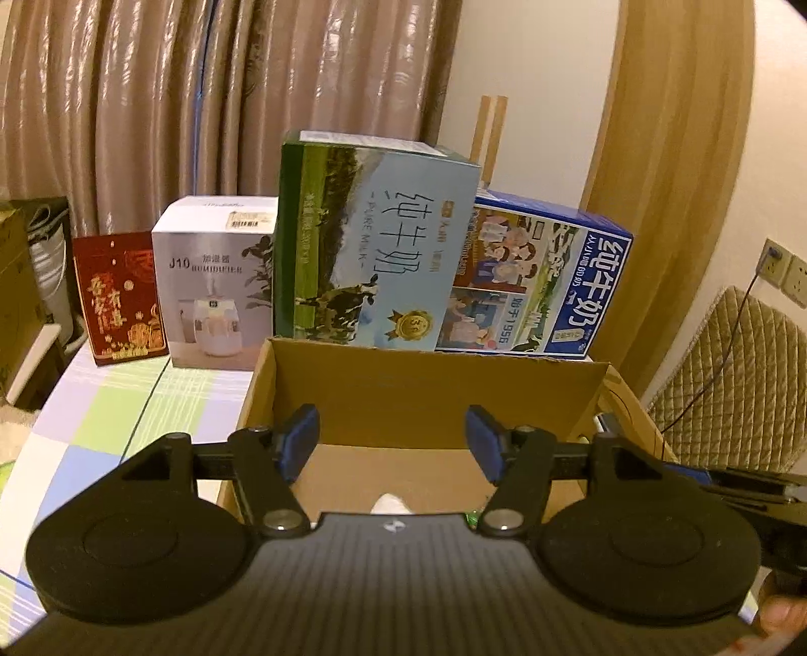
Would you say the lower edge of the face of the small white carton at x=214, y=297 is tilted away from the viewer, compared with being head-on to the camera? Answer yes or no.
yes

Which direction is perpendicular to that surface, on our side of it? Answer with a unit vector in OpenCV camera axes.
(0.23, 0.57, -0.79)

